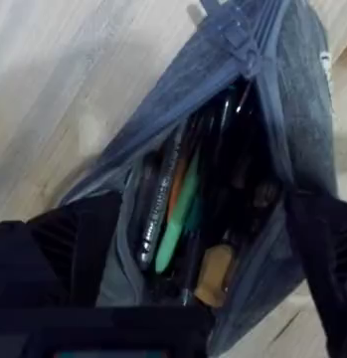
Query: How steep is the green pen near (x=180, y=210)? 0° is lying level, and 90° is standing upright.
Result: 4°
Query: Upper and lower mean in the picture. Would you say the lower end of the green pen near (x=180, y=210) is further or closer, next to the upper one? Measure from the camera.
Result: further
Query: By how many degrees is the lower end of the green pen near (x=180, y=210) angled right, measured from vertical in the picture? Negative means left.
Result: -19
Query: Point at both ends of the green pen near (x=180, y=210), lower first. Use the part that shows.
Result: (x=158, y=273) and (x=201, y=149)
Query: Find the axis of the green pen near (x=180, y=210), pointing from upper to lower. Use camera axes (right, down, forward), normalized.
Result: x=-0.30, y=0.92, z=0.25
